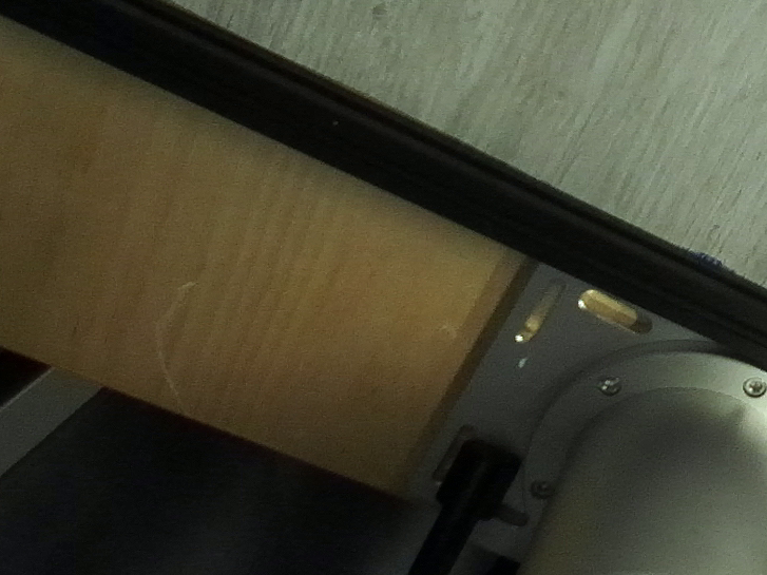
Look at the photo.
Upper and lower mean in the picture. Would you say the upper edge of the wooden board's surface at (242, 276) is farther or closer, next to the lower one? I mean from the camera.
closer
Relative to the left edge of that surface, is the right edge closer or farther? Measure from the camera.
closer
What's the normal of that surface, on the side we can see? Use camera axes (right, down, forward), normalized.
x=-0.36, y=0.44, z=-0.83
